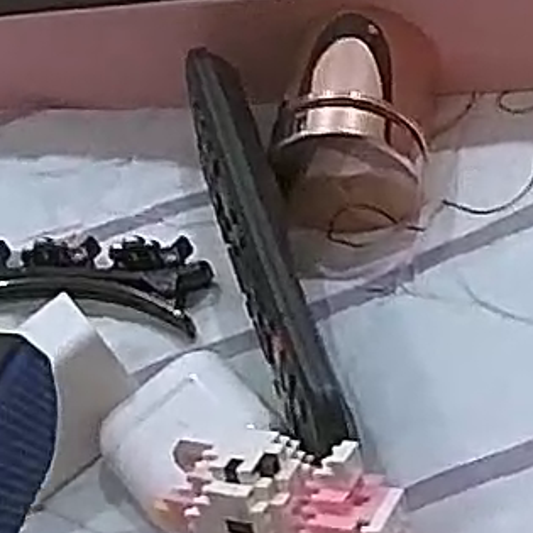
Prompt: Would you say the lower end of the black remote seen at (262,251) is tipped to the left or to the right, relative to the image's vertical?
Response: to the right

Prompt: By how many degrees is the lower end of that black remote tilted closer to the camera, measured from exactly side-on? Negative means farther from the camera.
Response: 41

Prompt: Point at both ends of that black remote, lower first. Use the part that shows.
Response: (327,454) and (202,47)

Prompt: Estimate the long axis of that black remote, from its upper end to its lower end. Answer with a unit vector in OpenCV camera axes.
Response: x=0.23, y=0.75, z=-0.62

